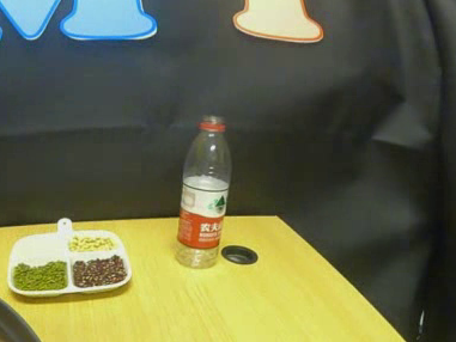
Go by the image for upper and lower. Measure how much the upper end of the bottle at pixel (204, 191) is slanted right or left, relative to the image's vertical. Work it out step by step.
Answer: Ends: upper (211, 116); lower (195, 267)
Result: 6 degrees right
